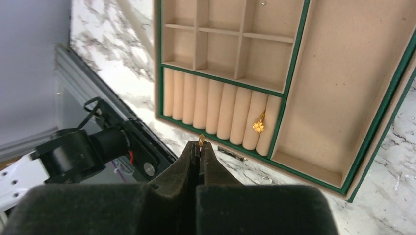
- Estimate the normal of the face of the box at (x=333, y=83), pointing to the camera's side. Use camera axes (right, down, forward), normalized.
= (-0.57, 0.30, -0.77)
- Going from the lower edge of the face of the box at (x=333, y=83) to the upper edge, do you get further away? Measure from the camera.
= No.
